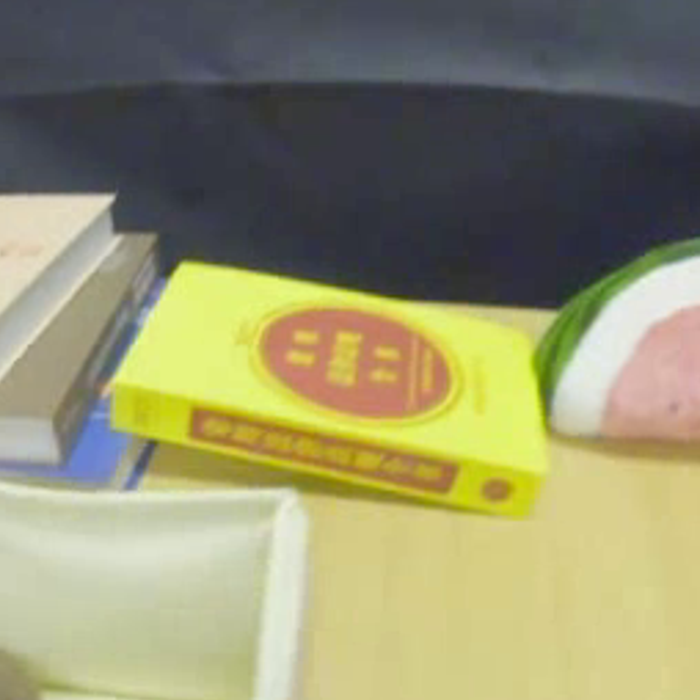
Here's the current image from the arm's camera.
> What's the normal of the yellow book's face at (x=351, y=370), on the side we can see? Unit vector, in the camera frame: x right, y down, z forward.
(0.19, -0.80, -0.57)
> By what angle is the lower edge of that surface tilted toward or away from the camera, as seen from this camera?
toward by 53°
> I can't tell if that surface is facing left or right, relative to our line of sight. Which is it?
right
